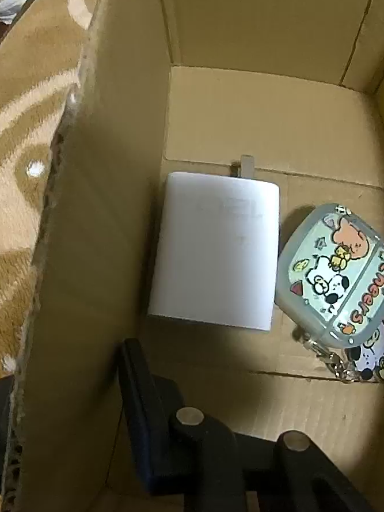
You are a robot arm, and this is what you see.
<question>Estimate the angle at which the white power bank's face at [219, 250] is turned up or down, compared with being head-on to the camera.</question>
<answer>up by 12 deg</answer>
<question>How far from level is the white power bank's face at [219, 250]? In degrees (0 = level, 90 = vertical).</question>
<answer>7 deg</answer>
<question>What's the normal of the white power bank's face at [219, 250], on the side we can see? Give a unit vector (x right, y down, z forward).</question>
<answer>[0.01, -0.19, -0.98]</answer>
